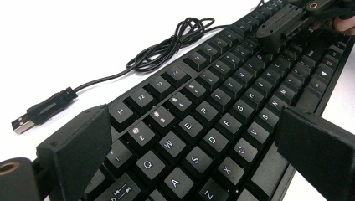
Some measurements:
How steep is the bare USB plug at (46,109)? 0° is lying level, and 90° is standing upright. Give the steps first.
Ends: right (74,91); left (13,130)
Axis, left to right (right, down, forward): x=0.68, y=-0.60, z=0.43
Up: x=0.12, y=-0.58, z=-0.81
Result: 5°

